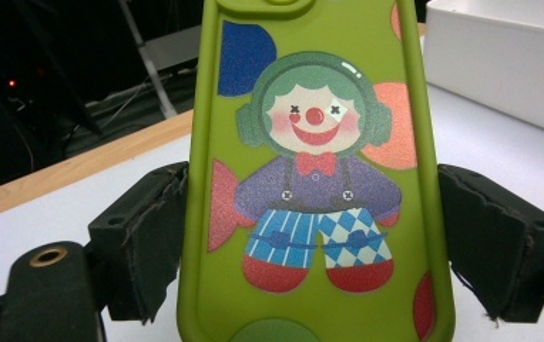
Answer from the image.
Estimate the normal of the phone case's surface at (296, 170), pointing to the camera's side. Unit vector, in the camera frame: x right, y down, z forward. x=-0.02, y=-0.24, z=-0.97
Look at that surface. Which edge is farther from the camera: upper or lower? the upper edge
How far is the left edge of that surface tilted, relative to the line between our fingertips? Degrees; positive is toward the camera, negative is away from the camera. 1
